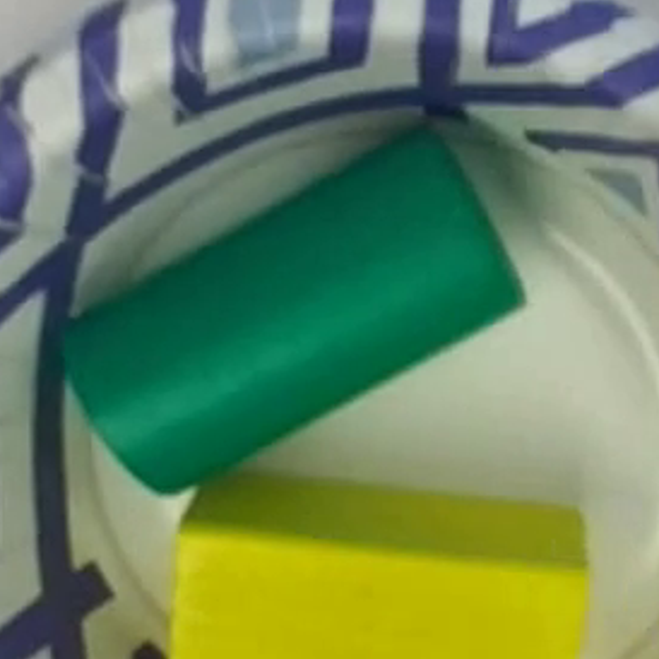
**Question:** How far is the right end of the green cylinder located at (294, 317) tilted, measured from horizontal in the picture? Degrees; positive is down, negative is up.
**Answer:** -30

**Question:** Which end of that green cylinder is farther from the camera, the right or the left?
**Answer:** Left.

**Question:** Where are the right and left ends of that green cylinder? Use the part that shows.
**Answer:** (486, 205) and (96, 433)

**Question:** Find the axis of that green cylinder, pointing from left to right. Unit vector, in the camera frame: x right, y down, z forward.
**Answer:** (0.83, -0.49, -0.26)

